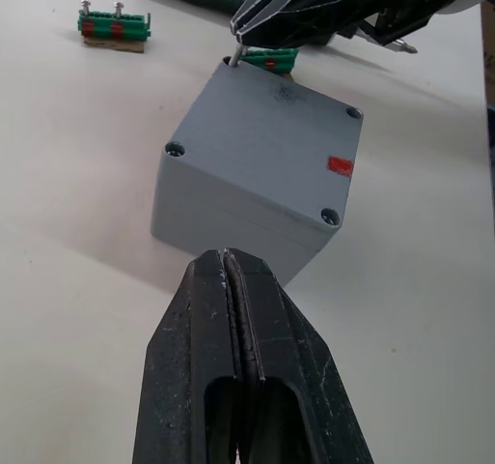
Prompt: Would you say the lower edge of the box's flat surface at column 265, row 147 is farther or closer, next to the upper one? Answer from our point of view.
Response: closer

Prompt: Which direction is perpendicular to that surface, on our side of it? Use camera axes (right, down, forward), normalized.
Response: (0.31, -0.53, -0.79)

